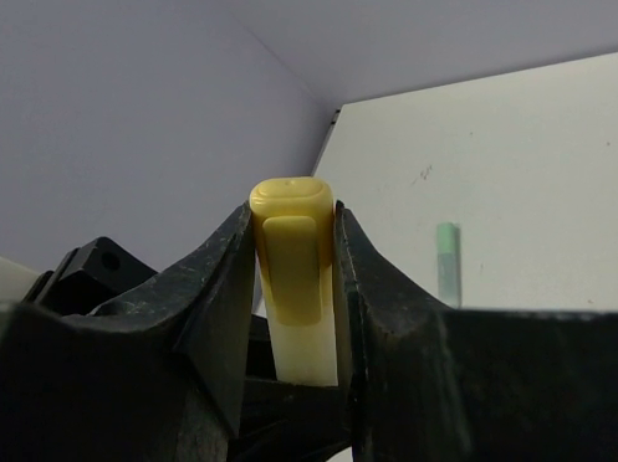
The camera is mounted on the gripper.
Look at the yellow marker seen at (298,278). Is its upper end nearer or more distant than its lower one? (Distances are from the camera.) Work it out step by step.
Ends: upper (292,177); lower (304,387)
Axis, lower to upper (right, down, forward): [-0.03, -0.79, -0.61]
Result: nearer
